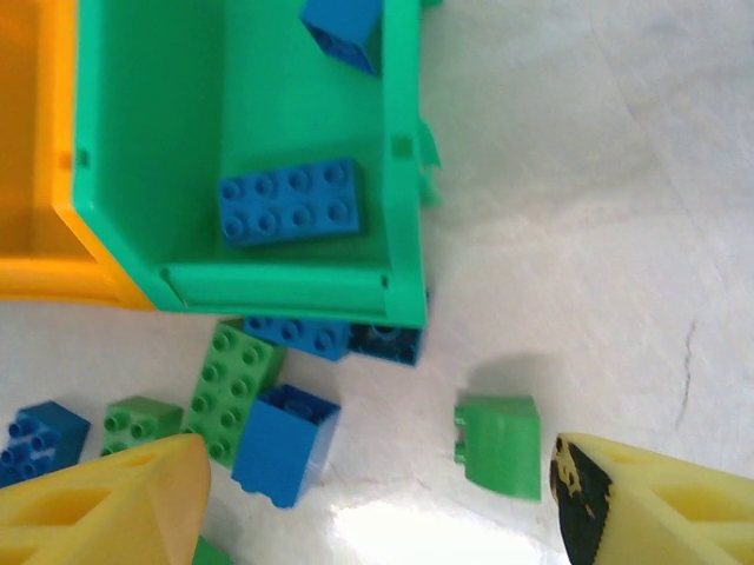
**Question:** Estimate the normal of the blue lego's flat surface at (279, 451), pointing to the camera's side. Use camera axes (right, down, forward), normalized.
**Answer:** [-0.23, 0.00, -0.97]

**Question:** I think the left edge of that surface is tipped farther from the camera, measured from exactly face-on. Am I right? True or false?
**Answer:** True.

